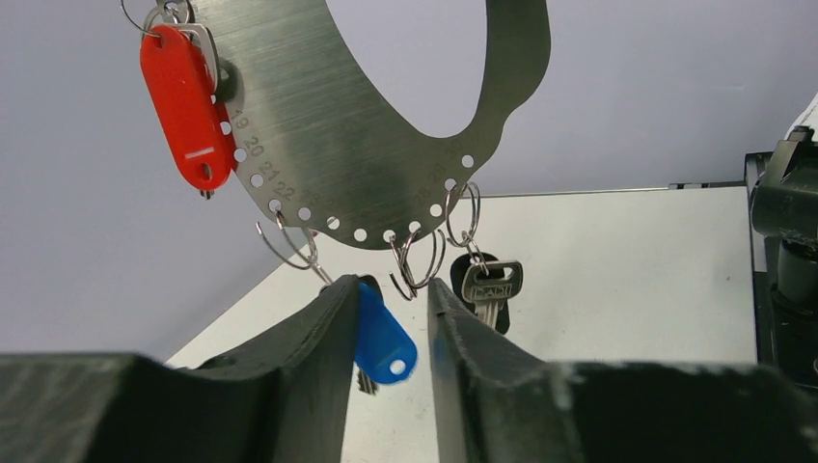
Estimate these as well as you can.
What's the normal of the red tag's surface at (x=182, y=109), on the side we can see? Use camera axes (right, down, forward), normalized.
(-0.03, 0.32, -0.95)
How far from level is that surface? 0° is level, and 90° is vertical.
82°
